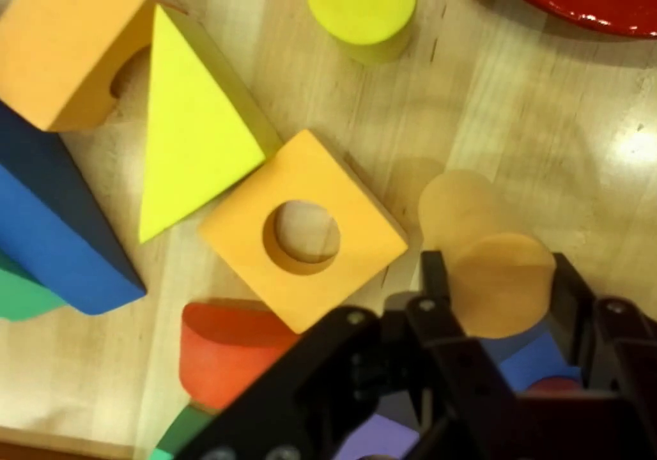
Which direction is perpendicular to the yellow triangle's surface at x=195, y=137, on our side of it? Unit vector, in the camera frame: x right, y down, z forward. (-0.18, 0.25, -0.95)
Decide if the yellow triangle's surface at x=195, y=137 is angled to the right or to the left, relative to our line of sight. left
